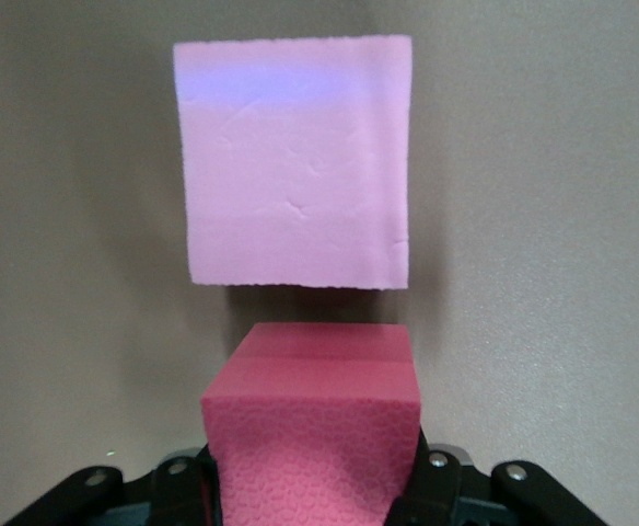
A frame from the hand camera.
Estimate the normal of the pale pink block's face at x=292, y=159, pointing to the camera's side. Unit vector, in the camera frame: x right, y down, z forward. x=-0.15, y=0.16, z=-0.98
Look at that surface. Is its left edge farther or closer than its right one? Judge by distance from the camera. farther
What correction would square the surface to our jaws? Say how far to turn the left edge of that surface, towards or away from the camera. turn it 5° towards the camera
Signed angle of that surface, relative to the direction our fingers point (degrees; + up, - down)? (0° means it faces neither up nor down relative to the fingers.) -3
